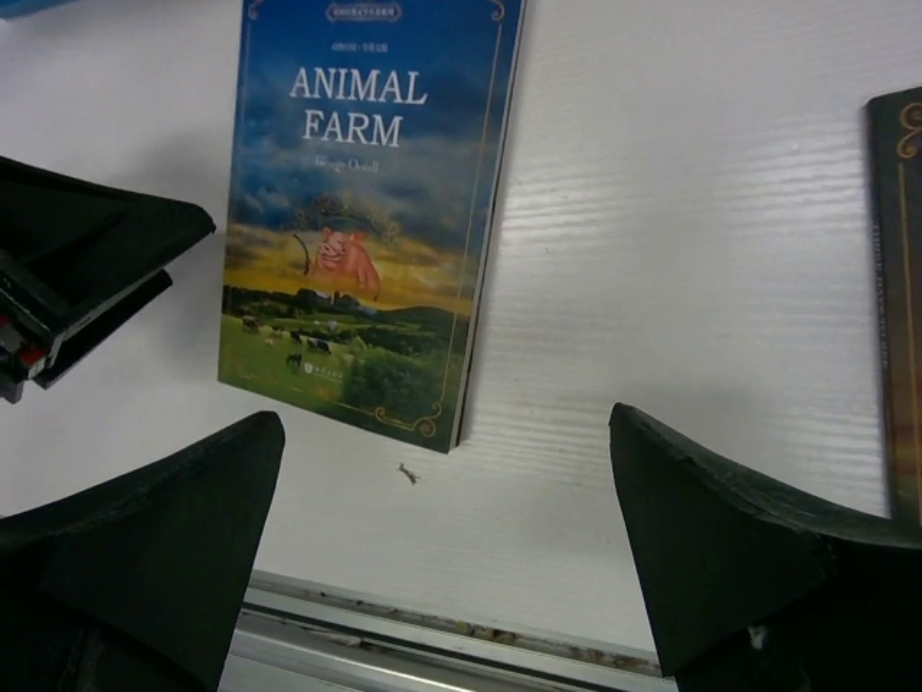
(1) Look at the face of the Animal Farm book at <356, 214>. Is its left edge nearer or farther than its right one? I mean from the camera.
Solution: farther
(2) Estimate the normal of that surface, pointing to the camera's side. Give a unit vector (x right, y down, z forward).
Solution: (-0.38, 0.10, -0.92)
